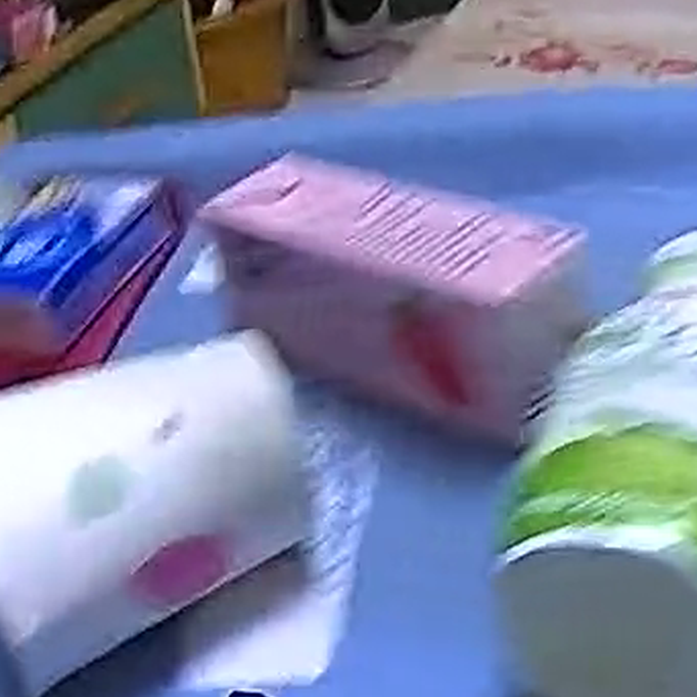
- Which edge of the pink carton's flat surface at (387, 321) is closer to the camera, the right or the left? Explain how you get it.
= Normal (right, down, forward): x=-0.68, y=0.47, z=-0.57
Result: right
